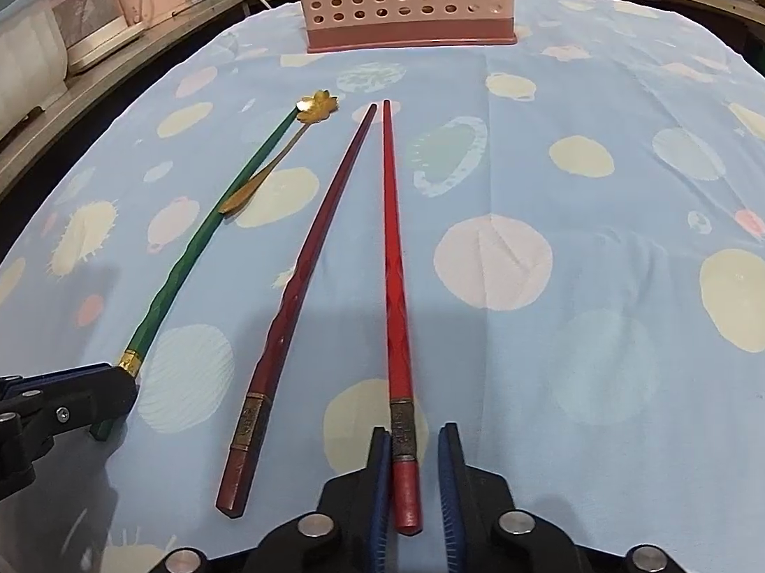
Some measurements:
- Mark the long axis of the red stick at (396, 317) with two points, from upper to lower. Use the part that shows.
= (386, 100) and (410, 535)
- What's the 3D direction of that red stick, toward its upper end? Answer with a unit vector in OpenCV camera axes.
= (-0.02, -0.75, 0.66)
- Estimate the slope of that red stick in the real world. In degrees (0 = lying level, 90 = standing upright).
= 1 degree
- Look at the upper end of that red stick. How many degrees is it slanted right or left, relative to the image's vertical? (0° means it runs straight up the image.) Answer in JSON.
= {"direction": "left", "degrees": 3}
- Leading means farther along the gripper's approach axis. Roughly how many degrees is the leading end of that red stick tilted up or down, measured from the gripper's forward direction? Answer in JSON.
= {"direction": "up", "degrees": 40}
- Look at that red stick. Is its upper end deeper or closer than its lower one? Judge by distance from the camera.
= deeper
